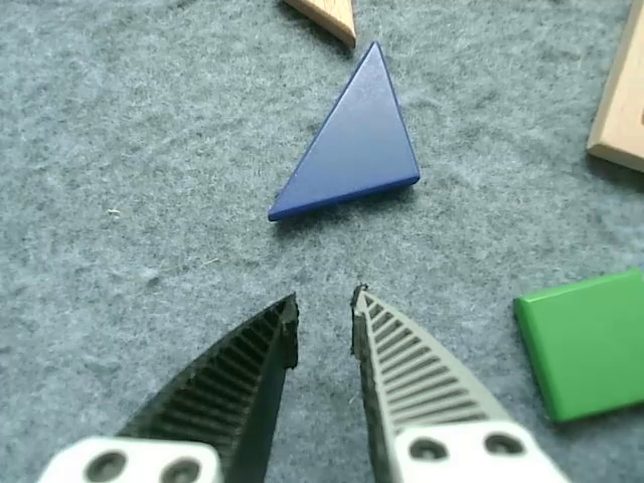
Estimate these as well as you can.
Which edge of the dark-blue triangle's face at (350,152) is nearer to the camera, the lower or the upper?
lower
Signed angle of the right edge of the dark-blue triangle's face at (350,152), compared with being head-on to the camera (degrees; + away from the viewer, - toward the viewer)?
0
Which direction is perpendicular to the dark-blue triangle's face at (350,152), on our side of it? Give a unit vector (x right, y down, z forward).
x=-0.06, y=-0.23, z=-0.97
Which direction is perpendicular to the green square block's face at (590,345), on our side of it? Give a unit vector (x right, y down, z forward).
x=-0.11, y=-0.16, z=-0.98
